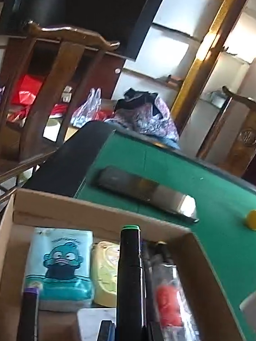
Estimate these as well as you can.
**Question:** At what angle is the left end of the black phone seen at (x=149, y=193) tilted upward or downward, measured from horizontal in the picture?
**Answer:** 22° up

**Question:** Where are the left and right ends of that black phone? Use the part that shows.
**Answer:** (x=98, y=173) and (x=200, y=214)

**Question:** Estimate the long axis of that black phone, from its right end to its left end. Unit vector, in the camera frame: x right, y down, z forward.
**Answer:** x=-0.93, y=-0.37, z=0.02

